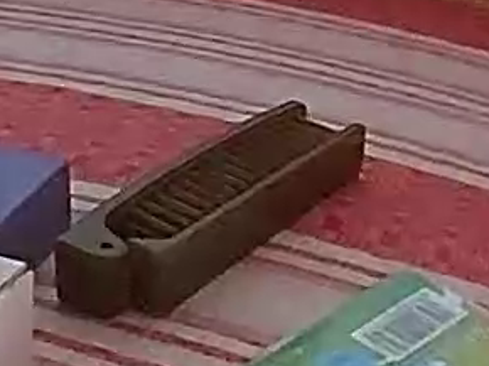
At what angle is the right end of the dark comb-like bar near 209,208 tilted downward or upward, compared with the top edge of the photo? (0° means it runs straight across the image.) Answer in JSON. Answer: {"direction": "up", "degrees": 32}
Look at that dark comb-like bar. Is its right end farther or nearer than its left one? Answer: Farther
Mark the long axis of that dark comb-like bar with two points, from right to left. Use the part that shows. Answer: 356,117 and 63,303
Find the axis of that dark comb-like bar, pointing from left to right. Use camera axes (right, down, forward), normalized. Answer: [0.56, -0.36, 0.75]
